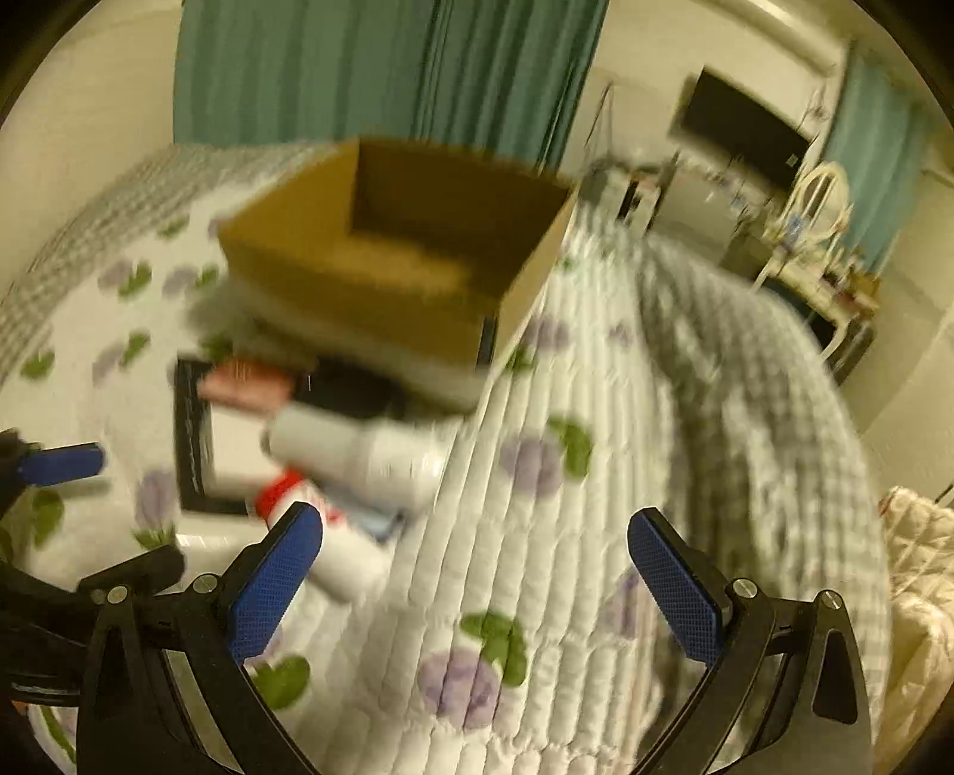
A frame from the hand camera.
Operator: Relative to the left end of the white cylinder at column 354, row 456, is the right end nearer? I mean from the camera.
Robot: yes
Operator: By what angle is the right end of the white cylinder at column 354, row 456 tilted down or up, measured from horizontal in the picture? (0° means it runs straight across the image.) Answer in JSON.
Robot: {"direction": "down", "degrees": 19}
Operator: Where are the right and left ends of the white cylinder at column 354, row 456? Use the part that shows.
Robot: column 440, row 483 and column 269, row 426
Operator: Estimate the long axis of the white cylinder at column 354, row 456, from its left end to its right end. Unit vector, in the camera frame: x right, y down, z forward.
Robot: [0.96, 0.23, -0.14]
